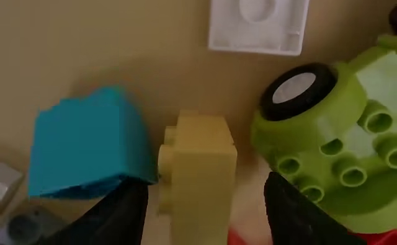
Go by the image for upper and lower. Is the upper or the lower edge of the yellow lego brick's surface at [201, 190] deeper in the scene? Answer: the lower edge
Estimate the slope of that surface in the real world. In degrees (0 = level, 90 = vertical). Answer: 0°
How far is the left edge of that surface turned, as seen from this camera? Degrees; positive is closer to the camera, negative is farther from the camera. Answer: 2
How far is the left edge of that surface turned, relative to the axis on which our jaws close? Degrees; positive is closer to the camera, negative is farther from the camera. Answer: 2
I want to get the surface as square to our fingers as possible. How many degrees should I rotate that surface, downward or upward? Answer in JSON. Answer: {"turn": "down", "degrees": 10}
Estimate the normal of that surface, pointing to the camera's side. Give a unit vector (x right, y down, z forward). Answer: (0.01, 0.37, -0.93)
